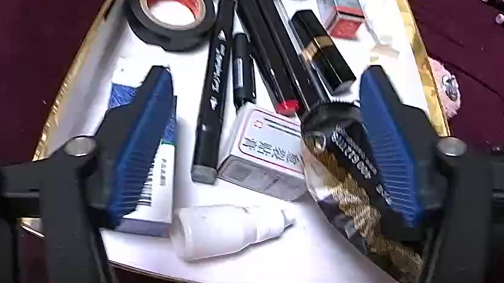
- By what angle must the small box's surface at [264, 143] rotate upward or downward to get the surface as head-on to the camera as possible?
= turn it down by 25°
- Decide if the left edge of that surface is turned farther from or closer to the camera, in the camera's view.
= closer
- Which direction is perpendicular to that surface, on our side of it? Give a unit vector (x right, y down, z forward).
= (0.39, -0.39, -0.84)
